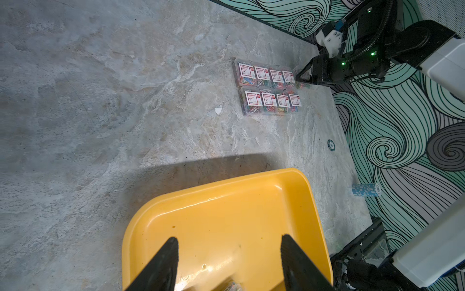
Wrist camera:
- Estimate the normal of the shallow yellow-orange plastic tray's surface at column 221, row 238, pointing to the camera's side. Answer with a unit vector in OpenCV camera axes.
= x=0.49, y=-0.27, z=-0.83
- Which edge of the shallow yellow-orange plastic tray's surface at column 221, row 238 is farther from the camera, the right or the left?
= Right.
